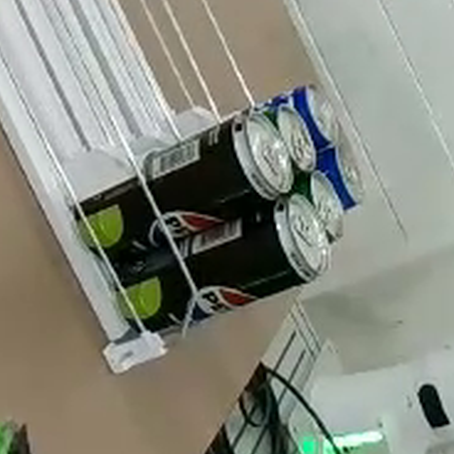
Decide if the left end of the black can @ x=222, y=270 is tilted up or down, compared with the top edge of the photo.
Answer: Down
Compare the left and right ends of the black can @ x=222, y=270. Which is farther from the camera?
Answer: The left end
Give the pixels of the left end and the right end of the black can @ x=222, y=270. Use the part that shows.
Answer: x=120, y=312 and x=323, y=228
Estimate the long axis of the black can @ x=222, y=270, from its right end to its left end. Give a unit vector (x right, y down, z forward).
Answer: x=-0.84, y=0.37, z=0.40
